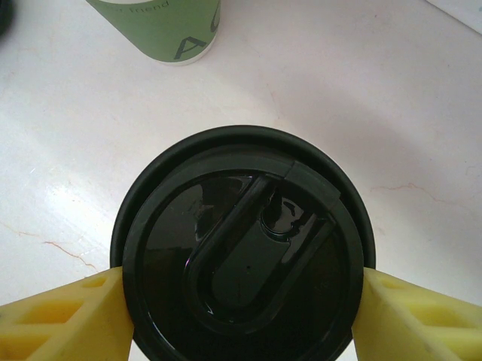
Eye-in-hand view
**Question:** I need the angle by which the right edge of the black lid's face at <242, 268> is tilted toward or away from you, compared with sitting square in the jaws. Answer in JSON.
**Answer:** {"direction": "none", "degrees": 0}

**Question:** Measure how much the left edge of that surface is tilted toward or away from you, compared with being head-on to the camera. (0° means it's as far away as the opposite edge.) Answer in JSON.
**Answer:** {"direction": "none", "degrees": 0}

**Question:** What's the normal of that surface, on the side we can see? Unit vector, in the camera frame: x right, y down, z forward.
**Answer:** x=-0.01, y=0.03, z=-1.00

